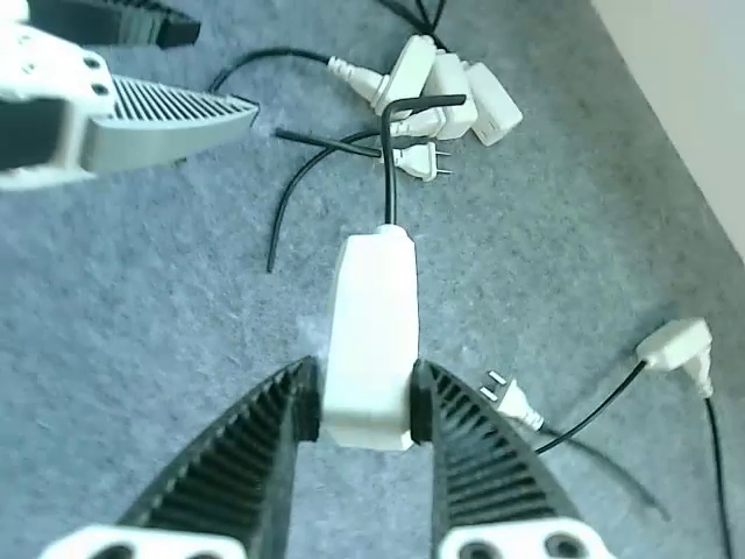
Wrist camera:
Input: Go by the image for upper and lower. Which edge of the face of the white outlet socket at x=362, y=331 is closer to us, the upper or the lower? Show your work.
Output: Normal (right, down, forward): x=0.00, y=-0.67, z=-0.74
Result: lower
